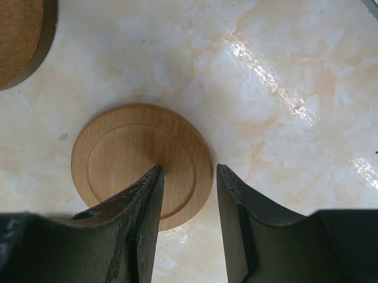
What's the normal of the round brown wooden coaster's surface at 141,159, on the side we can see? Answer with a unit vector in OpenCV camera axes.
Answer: (-0.04, 0.36, -0.93)
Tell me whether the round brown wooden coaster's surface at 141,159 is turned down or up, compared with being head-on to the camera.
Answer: Down.
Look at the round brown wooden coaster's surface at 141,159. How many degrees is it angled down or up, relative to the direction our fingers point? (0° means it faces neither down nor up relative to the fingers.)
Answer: Up by 30°.
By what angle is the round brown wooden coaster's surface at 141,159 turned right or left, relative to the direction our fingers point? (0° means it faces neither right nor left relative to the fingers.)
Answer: Left by 1°.
